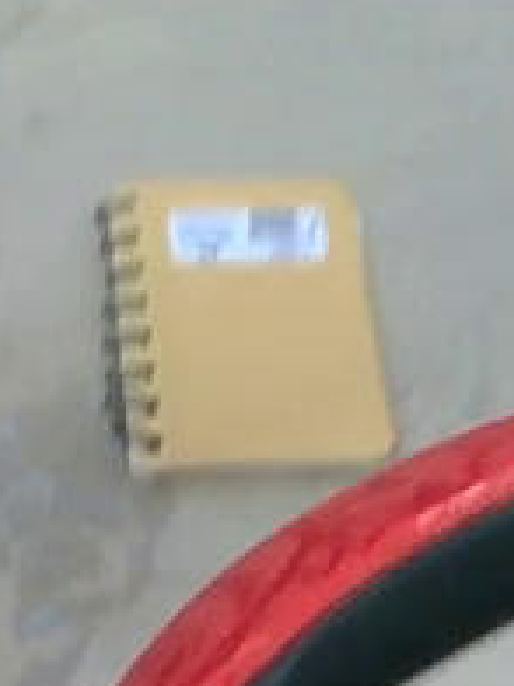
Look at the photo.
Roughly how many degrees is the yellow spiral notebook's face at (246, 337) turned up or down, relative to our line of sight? 34° up.
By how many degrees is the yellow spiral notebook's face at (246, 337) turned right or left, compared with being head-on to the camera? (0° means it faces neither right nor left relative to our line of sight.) 13° right.
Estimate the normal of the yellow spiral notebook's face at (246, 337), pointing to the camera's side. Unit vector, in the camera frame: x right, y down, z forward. [0.19, -0.55, -0.81]
